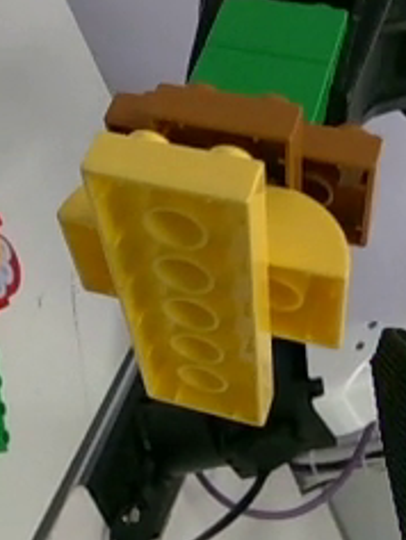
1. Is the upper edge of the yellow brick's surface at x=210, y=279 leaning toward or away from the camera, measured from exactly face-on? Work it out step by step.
Normal (right, down, forward): (-0.30, 0.80, -0.51)
Result: toward the camera
